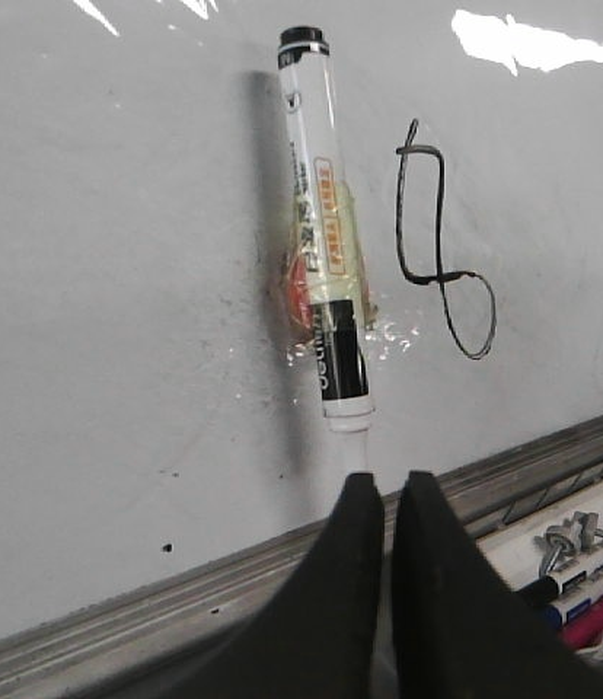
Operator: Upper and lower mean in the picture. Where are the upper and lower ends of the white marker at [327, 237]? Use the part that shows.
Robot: [302, 26] and [349, 432]
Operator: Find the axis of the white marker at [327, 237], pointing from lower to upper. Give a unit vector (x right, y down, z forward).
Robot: [-0.12, -0.99, -0.02]
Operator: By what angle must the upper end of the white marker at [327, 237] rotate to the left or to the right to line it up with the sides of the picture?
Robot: turn it right by 7 deg
